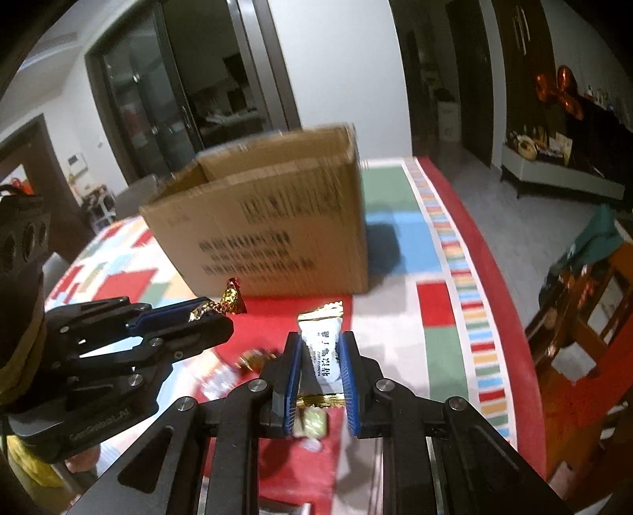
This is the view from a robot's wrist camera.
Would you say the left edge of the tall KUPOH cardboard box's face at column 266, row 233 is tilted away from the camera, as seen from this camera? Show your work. Normal (right, down, forward): (-0.13, 0.68, -0.72)
Result: yes
